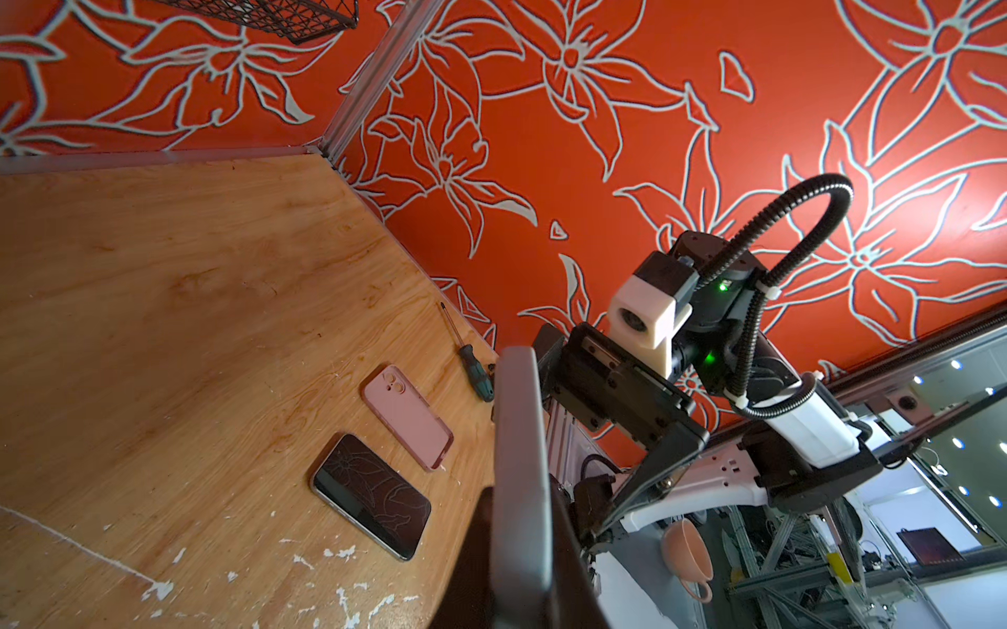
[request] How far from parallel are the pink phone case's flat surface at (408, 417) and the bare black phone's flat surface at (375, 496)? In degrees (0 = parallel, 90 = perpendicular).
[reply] 2 degrees
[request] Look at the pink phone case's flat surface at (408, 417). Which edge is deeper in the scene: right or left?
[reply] the right edge
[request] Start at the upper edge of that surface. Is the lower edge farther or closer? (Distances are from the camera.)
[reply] closer
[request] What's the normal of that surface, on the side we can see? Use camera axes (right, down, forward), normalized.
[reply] [0.71, -0.54, -0.45]
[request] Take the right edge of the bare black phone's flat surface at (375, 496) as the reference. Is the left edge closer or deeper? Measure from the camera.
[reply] closer
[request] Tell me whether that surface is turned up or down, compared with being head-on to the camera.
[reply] up
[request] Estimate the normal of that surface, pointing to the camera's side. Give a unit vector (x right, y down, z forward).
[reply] [0.71, -0.52, -0.47]
